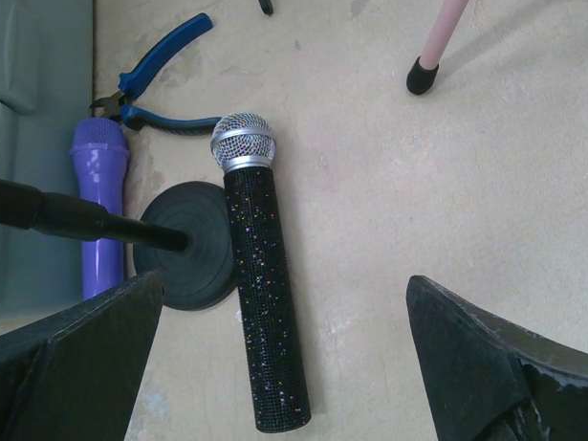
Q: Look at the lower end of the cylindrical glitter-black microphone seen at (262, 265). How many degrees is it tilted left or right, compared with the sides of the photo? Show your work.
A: Ends: lower (284, 431); upper (242, 112)
Result: Right by 7 degrees.
